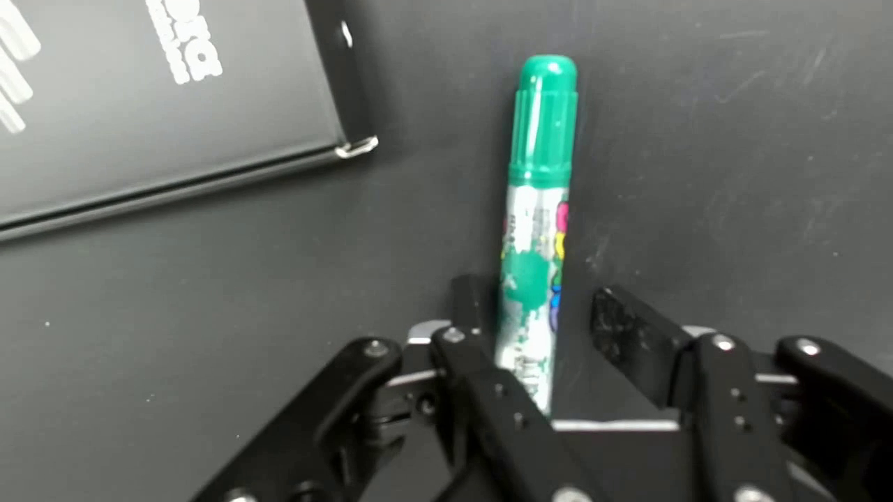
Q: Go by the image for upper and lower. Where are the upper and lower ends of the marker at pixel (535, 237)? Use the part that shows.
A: (549, 56) and (522, 412)
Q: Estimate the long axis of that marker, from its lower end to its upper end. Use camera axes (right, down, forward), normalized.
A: (0.02, -0.96, -0.29)
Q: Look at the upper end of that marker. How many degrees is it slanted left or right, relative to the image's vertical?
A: 4 degrees right
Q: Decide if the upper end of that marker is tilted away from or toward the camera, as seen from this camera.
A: toward
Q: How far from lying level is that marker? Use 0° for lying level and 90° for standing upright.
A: 2 degrees
